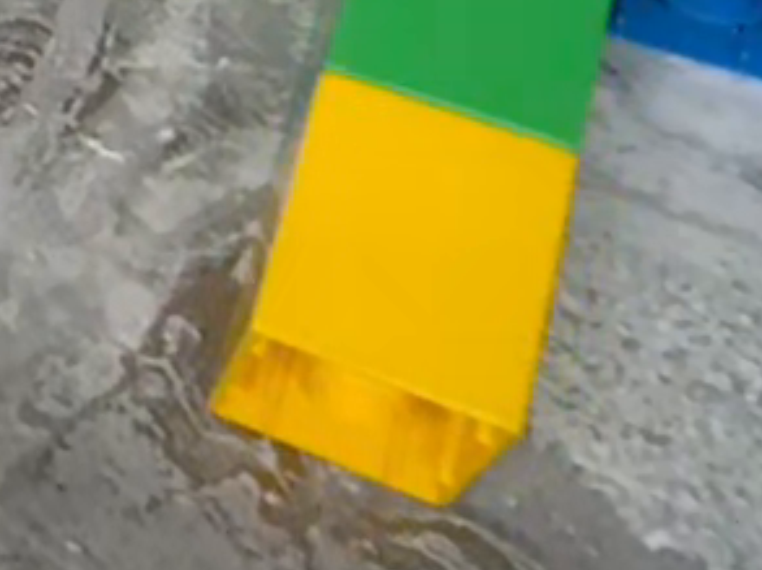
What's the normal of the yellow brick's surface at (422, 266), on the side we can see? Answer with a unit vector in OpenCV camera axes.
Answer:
(0.23, -0.39, -0.89)
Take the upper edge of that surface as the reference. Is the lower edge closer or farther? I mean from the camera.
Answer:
closer
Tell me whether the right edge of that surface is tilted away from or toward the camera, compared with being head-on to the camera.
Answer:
away
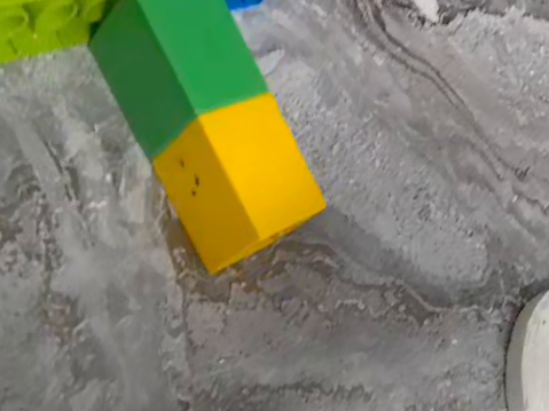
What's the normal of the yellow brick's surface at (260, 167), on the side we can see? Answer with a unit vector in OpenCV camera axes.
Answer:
(0.55, -0.37, -0.75)
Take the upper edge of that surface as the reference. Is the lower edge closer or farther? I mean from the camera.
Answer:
closer
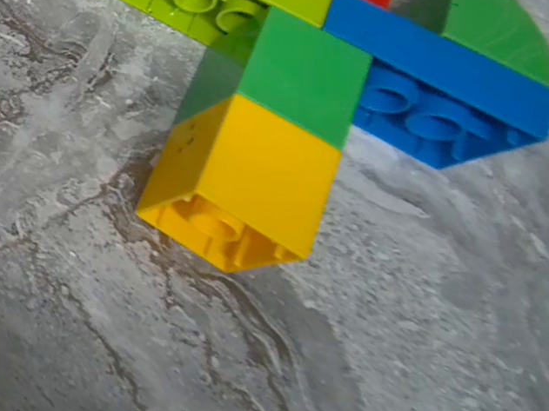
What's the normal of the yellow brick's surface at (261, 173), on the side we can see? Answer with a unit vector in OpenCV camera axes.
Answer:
(0.60, -0.27, -0.75)
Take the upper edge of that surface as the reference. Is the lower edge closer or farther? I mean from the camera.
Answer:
closer
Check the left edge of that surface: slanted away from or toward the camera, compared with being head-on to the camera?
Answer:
toward
